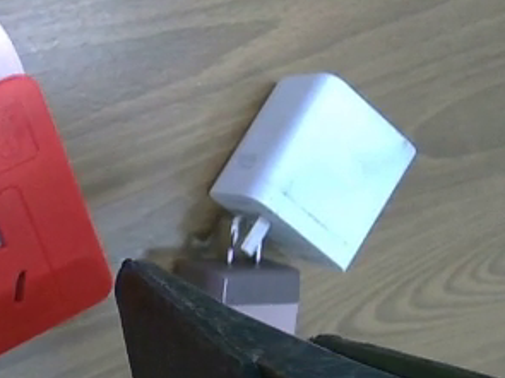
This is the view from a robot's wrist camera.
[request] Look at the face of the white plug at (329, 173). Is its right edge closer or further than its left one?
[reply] further
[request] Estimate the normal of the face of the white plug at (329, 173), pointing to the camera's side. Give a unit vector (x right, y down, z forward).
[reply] x=0.60, y=0.06, z=-0.79
